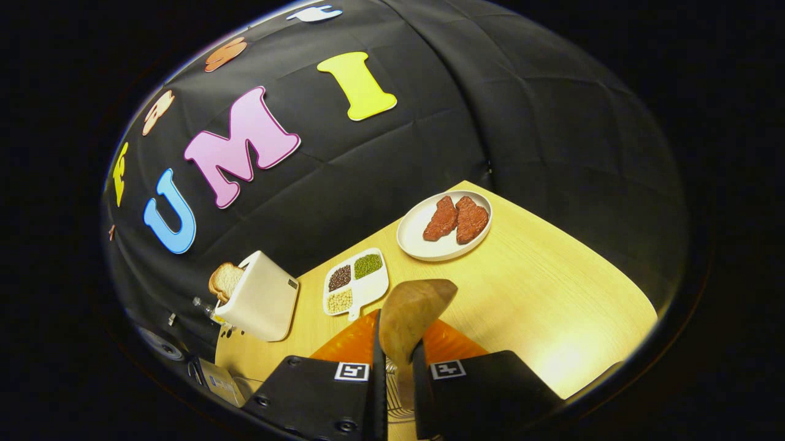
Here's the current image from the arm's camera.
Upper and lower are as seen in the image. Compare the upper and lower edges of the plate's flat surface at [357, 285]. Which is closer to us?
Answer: The lower edge
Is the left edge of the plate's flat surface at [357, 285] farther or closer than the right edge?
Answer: Farther
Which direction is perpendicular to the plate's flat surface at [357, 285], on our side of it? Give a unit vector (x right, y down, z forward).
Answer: [-0.49, -0.73, -0.48]
